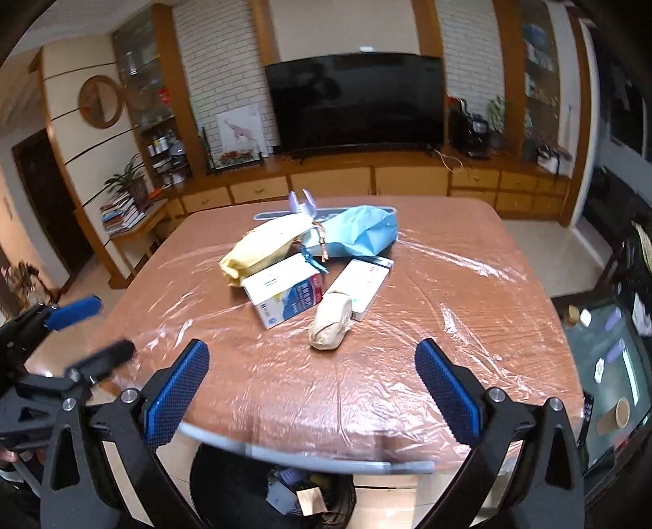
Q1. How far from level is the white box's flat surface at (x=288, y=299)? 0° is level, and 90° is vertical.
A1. 87°.

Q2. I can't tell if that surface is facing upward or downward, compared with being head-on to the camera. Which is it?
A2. Down.

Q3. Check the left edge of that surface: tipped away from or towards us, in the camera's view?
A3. Towards.

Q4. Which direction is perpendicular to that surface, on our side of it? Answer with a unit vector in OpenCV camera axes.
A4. x=0.51, y=0.46, z=-0.72

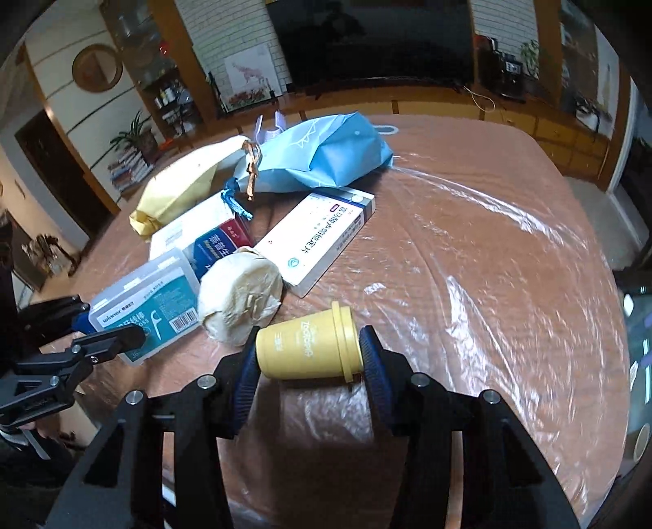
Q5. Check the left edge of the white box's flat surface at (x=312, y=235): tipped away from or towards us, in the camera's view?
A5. Away.

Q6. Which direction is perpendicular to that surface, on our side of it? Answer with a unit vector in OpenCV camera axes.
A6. x=-0.19, y=-0.58, z=-0.79

